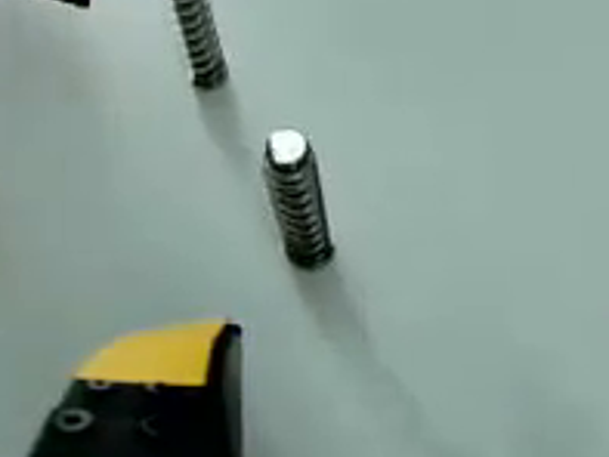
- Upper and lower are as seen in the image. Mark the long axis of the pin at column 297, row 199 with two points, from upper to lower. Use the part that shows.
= column 281, row 130 and column 315, row 267
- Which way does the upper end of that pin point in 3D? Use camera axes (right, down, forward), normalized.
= [-0.13, -0.54, -0.83]
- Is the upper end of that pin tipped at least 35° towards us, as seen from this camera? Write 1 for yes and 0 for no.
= 1
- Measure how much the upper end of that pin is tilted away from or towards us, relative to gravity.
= 2° away
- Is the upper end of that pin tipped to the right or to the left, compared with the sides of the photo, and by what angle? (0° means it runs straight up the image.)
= 14° left
